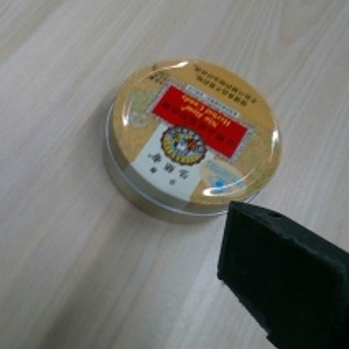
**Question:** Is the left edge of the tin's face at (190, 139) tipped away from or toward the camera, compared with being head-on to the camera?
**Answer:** toward the camera

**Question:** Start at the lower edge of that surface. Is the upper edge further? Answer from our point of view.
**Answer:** yes

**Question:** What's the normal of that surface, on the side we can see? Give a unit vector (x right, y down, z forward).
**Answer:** x=0.35, y=-0.44, z=-0.83

